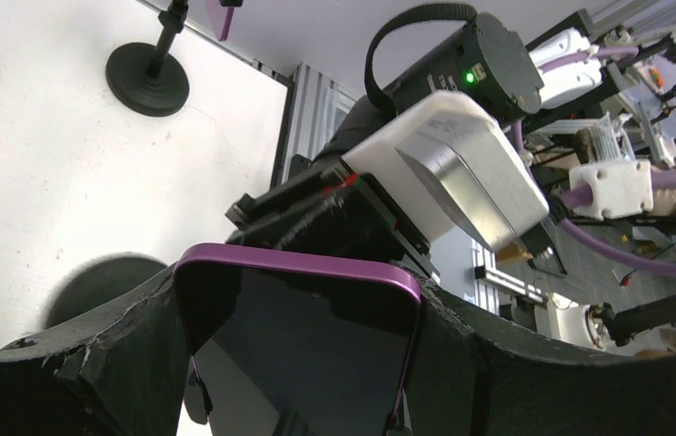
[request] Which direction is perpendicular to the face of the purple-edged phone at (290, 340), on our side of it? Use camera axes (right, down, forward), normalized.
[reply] x=-0.08, y=0.47, z=-0.88
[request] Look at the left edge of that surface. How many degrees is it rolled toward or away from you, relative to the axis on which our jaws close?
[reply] Away by 9°.
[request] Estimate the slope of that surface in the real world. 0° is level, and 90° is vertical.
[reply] 65°.
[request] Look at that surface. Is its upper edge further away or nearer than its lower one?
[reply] Nearer.
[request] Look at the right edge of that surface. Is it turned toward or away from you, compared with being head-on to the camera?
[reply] Toward.
